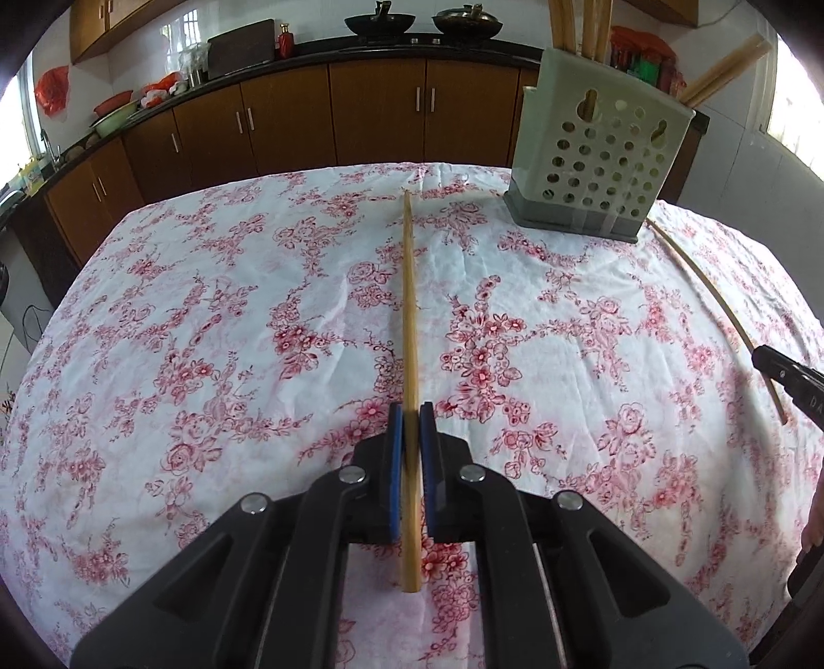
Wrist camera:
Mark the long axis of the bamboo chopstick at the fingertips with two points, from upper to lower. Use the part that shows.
(408, 191) and (413, 592)
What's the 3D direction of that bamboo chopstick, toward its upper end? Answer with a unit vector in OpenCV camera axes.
[-0.01, -0.77, 0.64]
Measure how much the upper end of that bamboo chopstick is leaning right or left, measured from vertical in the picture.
1 deg left
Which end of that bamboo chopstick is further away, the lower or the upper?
upper
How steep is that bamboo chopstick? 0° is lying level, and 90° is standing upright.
2 deg
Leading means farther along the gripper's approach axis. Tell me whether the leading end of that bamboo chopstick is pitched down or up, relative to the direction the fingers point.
up
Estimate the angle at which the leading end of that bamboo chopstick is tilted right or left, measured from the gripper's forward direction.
0 deg
